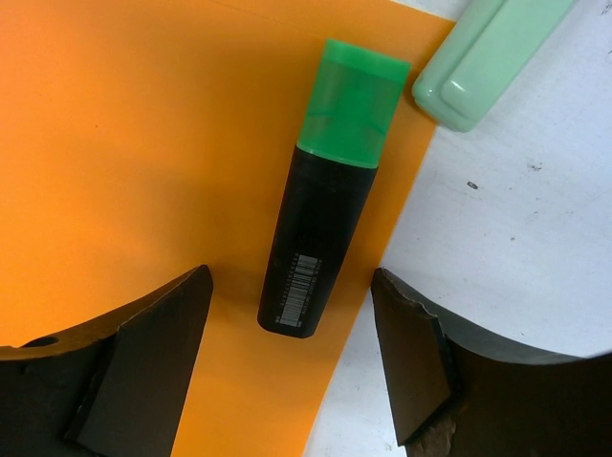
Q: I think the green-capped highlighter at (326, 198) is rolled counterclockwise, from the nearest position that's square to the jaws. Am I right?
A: nope
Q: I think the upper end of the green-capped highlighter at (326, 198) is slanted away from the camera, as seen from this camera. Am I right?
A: nope
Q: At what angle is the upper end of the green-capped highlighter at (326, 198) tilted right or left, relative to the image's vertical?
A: right by 17 degrees
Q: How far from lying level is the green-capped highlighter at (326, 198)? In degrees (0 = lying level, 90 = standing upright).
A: 1 degree
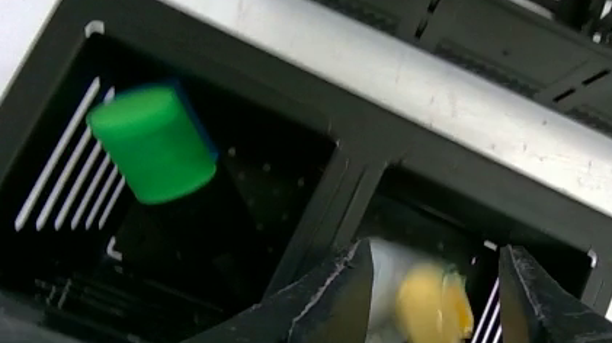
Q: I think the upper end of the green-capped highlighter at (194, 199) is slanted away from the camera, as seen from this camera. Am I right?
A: nope
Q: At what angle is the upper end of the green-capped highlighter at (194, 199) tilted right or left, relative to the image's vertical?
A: left by 33 degrees
